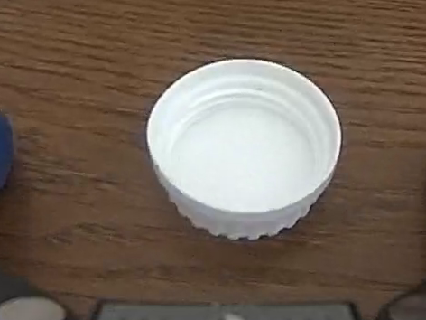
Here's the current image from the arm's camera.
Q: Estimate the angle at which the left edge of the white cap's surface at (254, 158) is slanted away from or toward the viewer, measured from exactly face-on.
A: Away by 3°
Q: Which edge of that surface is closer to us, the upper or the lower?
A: Lower
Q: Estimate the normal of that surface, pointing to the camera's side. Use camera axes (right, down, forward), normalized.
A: (-0.09, -0.53, -0.84)
